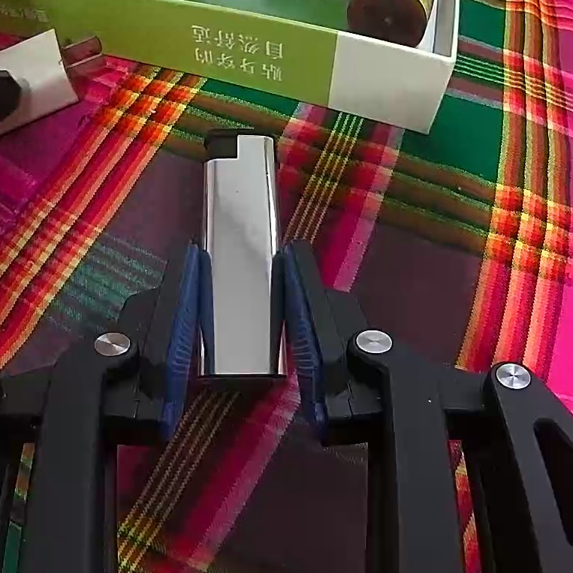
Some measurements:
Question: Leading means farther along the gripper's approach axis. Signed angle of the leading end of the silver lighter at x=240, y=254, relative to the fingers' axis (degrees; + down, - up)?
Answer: -40

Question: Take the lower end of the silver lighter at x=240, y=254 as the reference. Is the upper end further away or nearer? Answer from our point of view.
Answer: Further away.

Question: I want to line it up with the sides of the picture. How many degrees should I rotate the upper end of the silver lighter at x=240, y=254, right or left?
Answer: 0°.

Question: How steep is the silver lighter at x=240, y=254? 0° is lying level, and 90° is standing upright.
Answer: 3°.

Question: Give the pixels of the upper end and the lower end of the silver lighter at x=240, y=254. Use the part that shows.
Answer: x=240, y=130 and x=241, y=378

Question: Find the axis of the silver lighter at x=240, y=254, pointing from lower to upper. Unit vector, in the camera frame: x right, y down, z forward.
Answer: x=-0.05, y=-0.95, z=0.30

